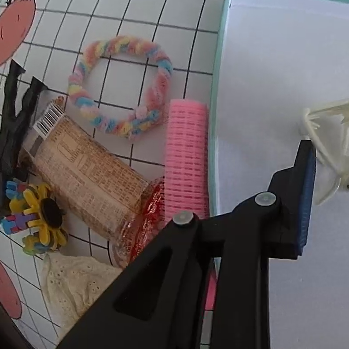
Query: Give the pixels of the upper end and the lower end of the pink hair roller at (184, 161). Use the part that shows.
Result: (187, 99) and (188, 222)
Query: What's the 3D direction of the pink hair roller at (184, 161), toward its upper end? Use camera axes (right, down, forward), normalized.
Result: [0.02, -1.00, 0.04]
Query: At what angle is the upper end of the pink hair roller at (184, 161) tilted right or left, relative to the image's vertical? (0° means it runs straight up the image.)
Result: 0°.
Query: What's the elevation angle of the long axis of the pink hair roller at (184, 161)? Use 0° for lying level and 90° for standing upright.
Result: 1°.
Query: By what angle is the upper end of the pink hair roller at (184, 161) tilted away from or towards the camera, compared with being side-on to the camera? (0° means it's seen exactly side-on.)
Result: 5° away.
